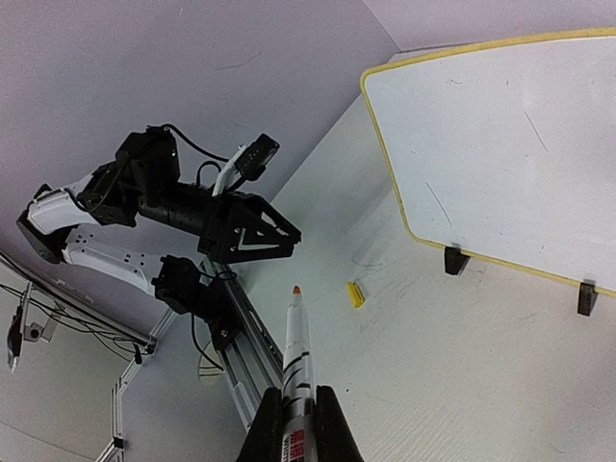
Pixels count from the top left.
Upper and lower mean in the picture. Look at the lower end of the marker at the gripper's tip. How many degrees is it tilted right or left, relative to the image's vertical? 0 degrees
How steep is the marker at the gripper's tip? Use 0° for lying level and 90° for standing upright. 12 degrees
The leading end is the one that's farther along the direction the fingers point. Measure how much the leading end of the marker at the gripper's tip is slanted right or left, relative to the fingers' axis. 0 degrees
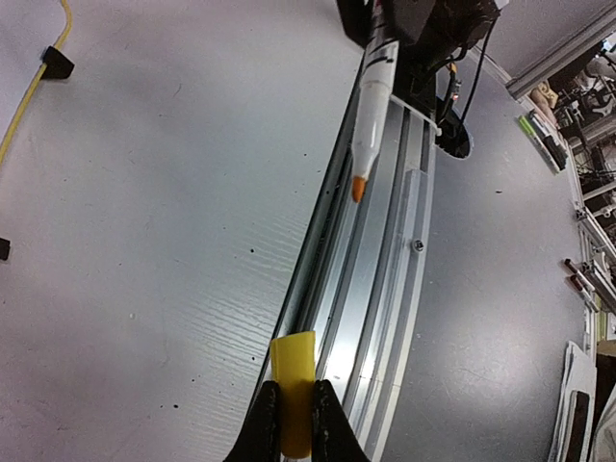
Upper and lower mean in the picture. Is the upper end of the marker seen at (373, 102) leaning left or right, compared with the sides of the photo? Right
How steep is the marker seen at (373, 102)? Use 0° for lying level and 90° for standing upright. 21 degrees
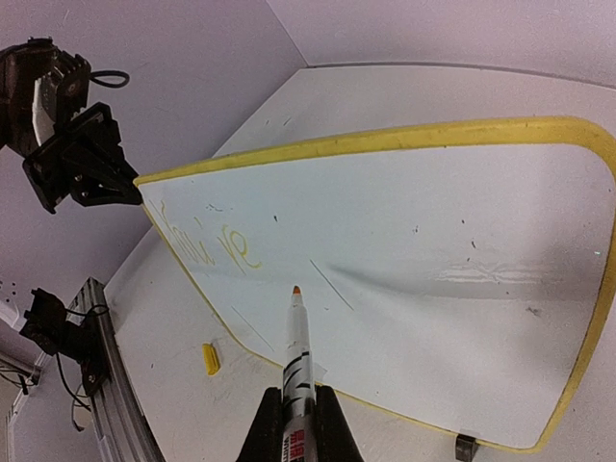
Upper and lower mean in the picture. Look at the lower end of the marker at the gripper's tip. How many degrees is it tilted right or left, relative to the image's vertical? 0 degrees
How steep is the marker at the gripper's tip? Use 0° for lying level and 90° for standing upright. 23 degrees
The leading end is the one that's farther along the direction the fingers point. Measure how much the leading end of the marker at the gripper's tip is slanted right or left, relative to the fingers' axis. 0 degrees
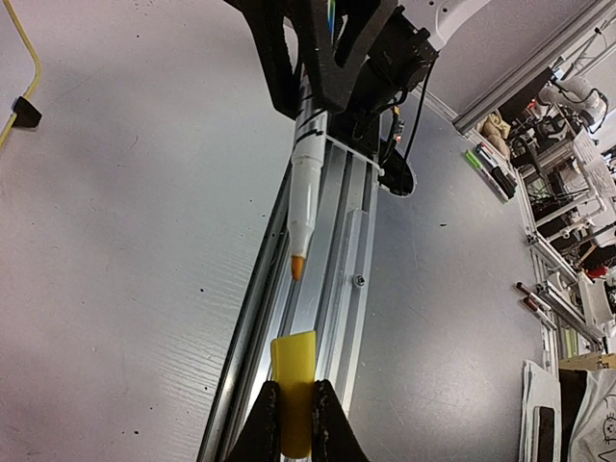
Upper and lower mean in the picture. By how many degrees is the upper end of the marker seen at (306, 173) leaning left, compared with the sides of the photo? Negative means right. -5
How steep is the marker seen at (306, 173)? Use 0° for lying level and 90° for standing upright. 19 degrees
